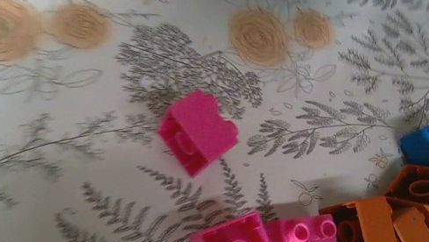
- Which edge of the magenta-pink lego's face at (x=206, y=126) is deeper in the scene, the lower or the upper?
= the upper edge
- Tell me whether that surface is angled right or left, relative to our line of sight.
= right
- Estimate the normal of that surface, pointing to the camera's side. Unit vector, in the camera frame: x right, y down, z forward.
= (0.31, -0.37, -0.88)
